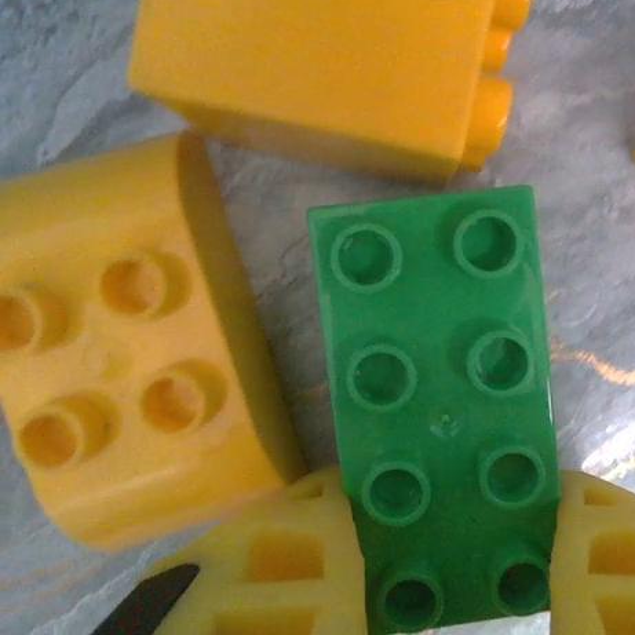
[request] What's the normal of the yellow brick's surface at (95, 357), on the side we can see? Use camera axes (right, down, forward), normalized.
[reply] [-0.13, 0.08, -0.99]
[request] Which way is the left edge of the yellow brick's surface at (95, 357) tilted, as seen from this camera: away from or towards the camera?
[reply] away
